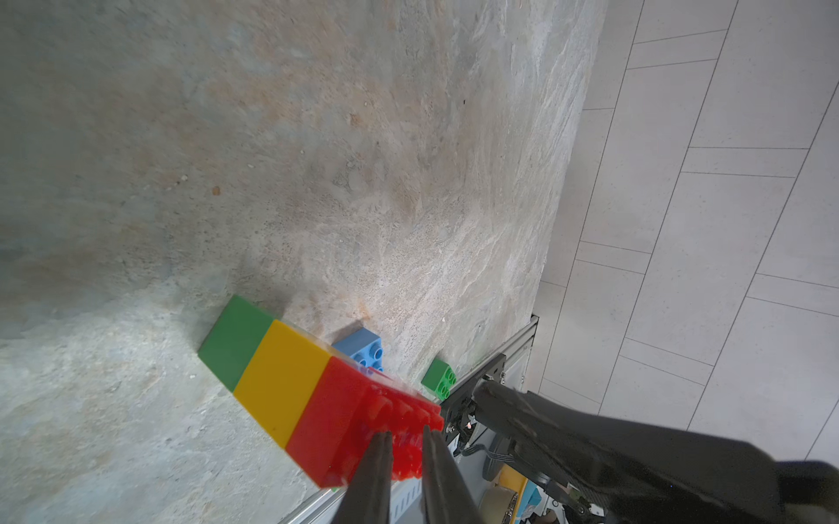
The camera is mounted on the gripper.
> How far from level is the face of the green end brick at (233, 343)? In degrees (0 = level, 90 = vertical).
85°
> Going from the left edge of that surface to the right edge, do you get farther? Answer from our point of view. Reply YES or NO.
NO
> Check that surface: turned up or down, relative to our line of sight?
up
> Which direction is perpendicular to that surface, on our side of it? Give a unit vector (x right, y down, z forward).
(-0.34, -0.45, -0.83)
